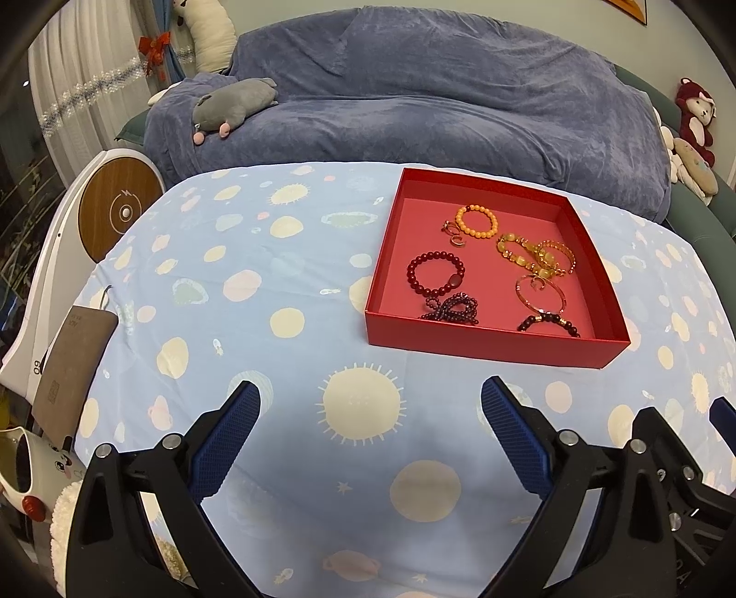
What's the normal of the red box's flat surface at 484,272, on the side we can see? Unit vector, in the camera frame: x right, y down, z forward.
(-0.05, -0.62, -0.78)
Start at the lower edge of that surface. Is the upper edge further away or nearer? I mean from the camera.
further away
